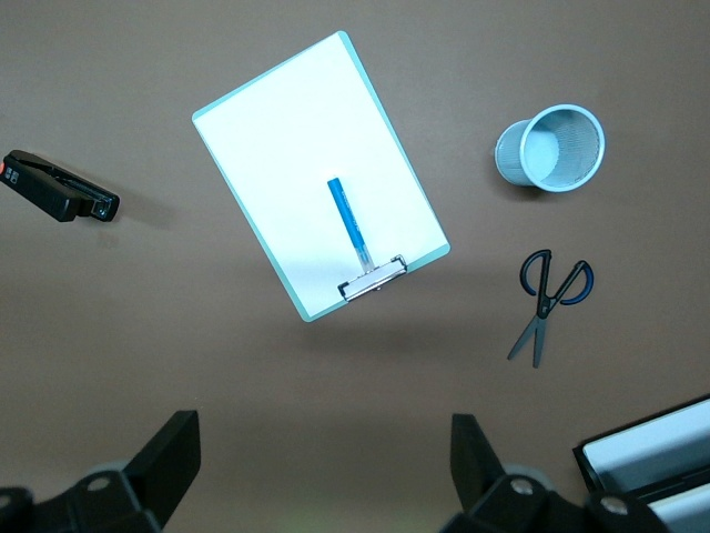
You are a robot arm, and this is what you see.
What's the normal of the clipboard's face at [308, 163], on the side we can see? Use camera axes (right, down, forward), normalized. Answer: (-0.03, 0.17, -0.99)
